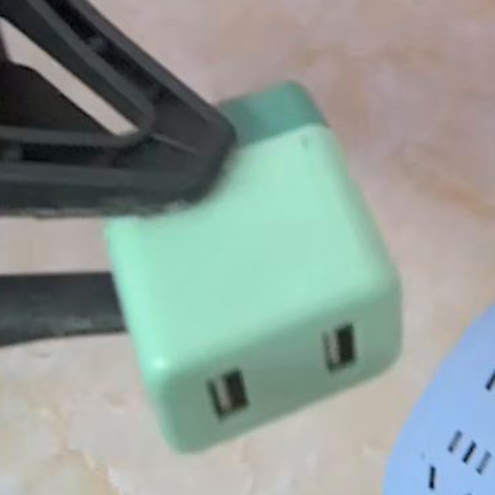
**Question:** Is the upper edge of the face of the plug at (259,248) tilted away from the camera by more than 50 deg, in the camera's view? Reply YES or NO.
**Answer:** NO

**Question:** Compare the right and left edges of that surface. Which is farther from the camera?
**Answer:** left

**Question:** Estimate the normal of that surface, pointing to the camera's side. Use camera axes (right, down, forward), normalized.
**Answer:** x=-0.16, y=-0.46, z=-0.87

